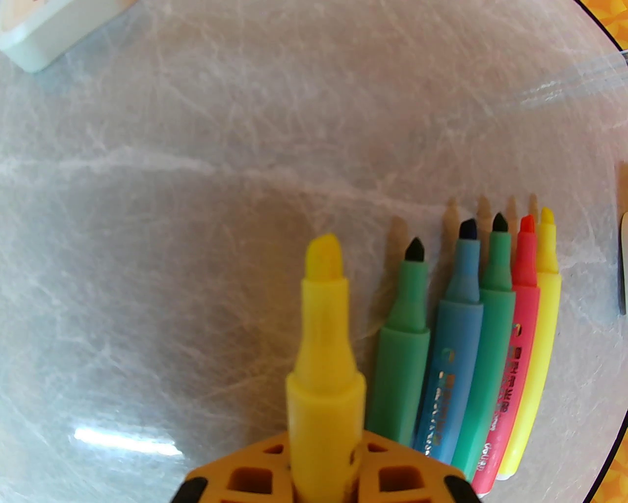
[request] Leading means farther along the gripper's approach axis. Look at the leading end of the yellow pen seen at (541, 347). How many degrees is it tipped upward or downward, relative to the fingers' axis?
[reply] up by 65°
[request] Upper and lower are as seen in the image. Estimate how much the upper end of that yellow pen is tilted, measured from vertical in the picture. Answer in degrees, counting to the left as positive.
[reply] -9
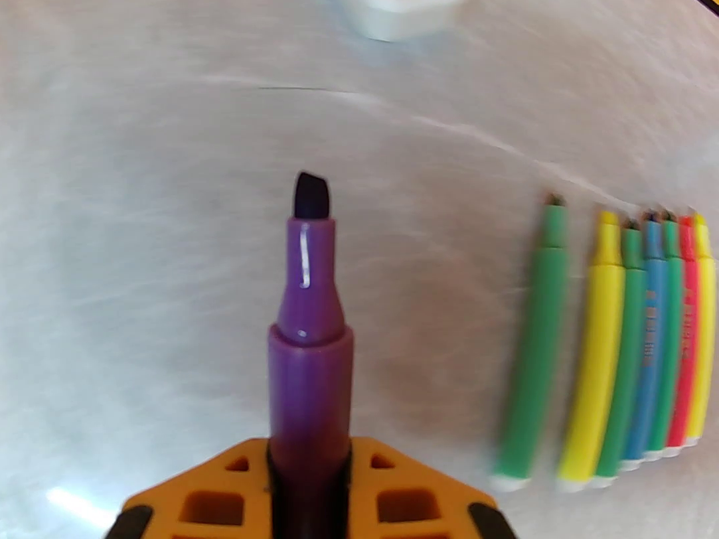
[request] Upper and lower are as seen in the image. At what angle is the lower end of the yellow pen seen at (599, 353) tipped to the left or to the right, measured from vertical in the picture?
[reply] left by 7°
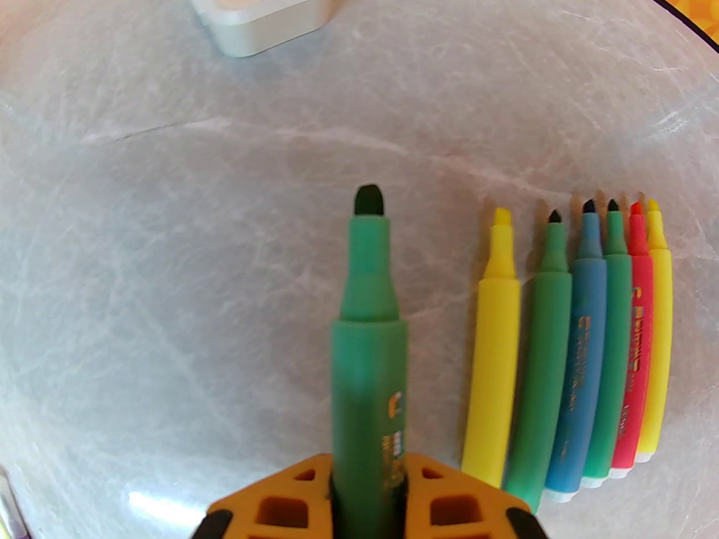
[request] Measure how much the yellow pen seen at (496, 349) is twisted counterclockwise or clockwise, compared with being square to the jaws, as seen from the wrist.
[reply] CW by 6°
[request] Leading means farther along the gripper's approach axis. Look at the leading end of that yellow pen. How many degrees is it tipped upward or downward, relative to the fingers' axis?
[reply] up by 54°
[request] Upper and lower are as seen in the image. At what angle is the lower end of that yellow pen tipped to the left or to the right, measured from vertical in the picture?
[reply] left by 4°
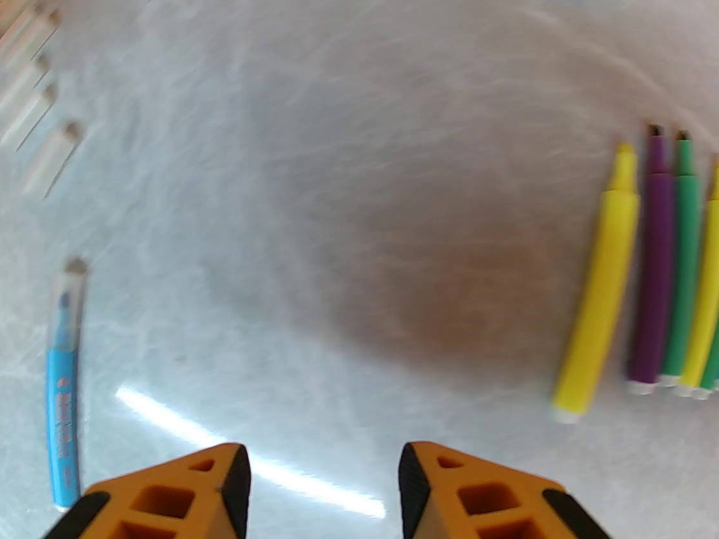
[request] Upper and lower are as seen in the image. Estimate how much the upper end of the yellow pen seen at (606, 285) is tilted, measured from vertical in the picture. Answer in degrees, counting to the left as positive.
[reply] -13
